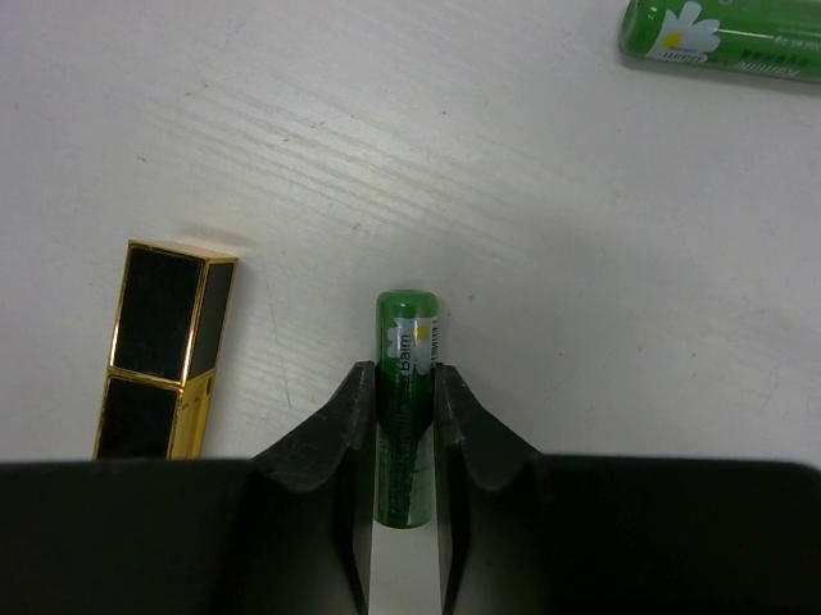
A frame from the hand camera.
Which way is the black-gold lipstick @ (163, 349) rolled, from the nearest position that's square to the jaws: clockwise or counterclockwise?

clockwise

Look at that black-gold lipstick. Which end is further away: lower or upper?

lower

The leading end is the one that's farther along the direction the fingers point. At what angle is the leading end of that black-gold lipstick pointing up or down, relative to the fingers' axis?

up by 48 deg

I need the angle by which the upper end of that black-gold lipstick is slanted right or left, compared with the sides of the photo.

right by 7 deg

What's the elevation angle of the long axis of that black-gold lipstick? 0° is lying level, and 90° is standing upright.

2 deg

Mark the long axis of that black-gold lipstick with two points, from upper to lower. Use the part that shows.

(176, 244) and (151, 458)

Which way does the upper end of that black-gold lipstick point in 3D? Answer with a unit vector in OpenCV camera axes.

[0.18, -0.97, -0.13]

